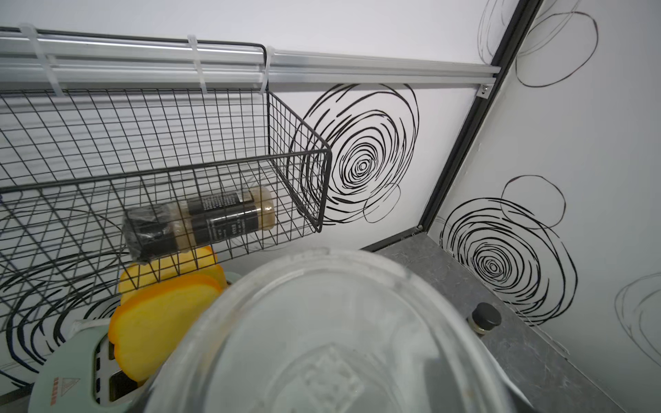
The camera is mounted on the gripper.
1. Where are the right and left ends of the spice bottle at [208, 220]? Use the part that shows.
[273, 201] and [125, 244]
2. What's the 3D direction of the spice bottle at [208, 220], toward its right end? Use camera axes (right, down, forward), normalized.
[0.82, -0.26, 0.50]
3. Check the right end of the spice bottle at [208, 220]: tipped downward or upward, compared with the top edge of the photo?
up
